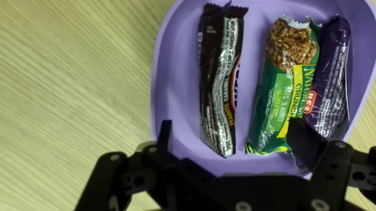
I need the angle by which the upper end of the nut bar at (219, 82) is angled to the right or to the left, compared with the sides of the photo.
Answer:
Right by 3 degrees.
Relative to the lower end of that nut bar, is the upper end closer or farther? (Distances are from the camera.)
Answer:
Closer.
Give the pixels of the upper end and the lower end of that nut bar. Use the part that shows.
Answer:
(223, 2) and (215, 156)
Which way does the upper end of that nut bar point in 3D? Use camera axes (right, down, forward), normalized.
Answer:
(0.00, -0.95, -0.30)
